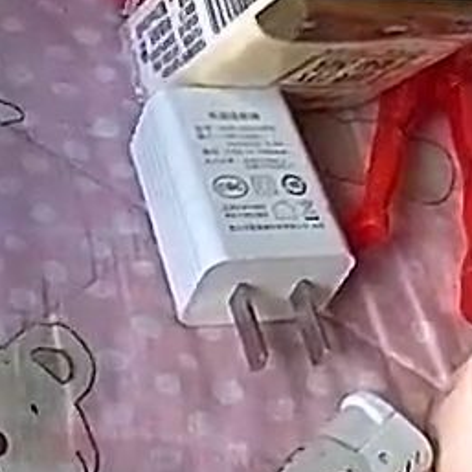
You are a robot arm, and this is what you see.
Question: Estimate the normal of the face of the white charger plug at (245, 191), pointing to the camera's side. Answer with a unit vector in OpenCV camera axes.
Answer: [0.30, -0.59, -0.75]

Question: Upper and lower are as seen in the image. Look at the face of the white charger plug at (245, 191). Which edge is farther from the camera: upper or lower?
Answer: upper

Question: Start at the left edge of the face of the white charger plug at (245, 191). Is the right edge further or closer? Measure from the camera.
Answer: further

